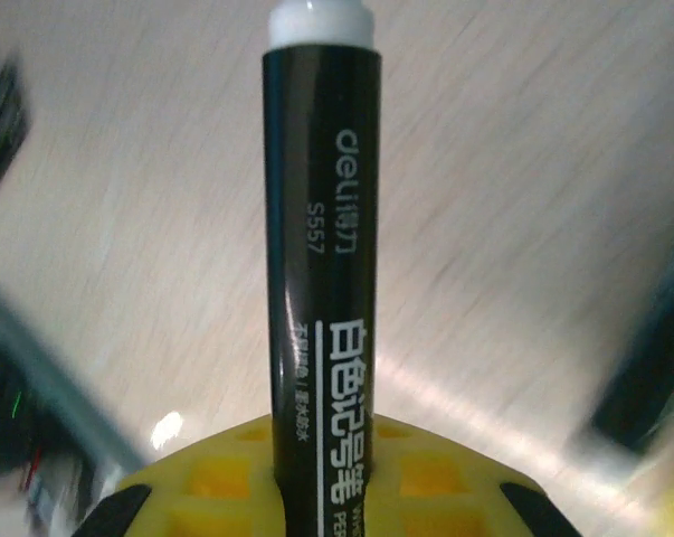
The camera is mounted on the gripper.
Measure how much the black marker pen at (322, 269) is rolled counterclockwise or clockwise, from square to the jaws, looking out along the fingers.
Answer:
clockwise by 1 degree
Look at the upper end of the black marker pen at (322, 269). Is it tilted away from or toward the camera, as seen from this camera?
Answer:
toward the camera
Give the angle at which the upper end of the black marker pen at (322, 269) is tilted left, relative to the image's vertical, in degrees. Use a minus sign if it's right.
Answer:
0
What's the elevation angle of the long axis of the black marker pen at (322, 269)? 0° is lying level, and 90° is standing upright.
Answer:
4 degrees
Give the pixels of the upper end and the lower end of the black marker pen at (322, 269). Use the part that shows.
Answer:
(324, 0) and (320, 536)
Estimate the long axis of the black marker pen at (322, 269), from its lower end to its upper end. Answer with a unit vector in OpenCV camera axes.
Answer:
x=0.01, y=-0.98, z=-0.20
